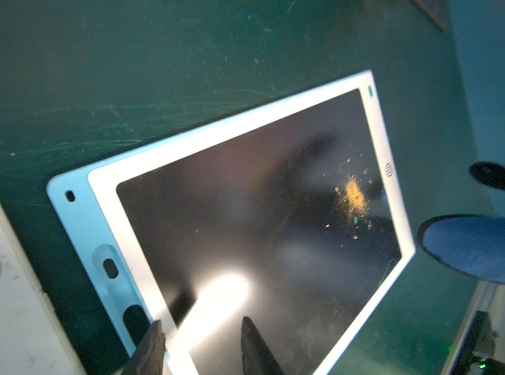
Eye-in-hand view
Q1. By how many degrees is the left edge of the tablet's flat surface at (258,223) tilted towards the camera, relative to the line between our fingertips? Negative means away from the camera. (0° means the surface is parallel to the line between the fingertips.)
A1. 26

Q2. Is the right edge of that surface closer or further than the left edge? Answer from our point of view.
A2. Further.

